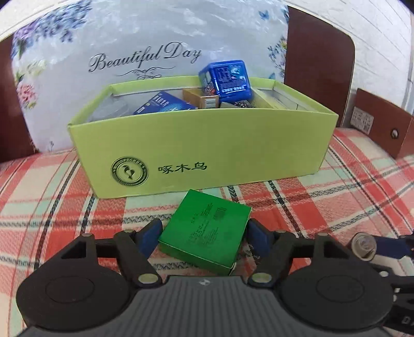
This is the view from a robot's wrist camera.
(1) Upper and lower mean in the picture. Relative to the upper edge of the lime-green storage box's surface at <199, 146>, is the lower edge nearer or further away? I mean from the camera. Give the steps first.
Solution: Normal (right, down, forward): [0.21, 0.62, -0.76]
Result: further away
